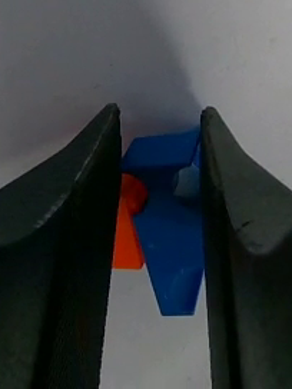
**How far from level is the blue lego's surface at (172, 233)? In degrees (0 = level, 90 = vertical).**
37 deg

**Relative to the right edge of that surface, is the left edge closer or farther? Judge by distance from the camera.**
farther

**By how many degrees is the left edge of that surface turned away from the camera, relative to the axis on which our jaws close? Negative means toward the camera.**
6

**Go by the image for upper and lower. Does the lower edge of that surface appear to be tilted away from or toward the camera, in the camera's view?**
away

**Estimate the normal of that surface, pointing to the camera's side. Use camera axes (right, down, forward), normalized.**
[-0.18, 0.33, -0.92]

